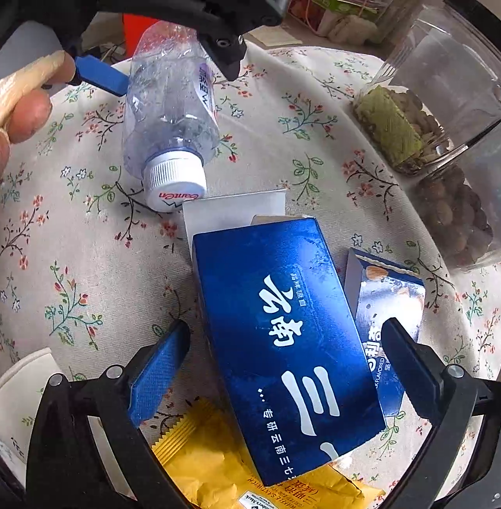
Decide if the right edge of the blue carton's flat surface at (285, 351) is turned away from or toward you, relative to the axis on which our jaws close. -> away
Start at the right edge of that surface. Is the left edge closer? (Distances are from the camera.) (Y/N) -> Y
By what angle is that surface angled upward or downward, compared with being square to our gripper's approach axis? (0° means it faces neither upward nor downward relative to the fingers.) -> 34° up
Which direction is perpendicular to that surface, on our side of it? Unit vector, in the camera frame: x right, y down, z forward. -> [0.10, -0.33, -0.94]
